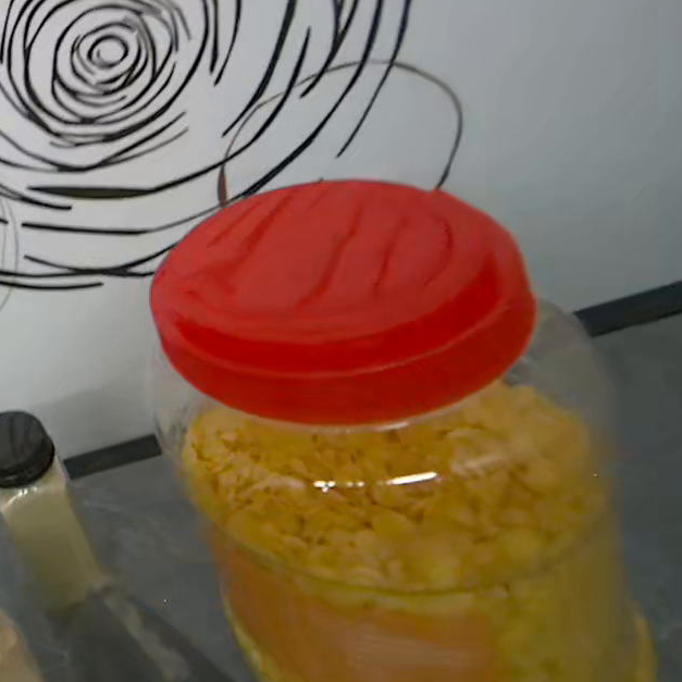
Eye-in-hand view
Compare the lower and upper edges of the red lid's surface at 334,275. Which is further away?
Upper.
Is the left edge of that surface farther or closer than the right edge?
Farther.
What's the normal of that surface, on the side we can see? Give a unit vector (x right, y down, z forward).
(-0.14, -0.75, -0.65)
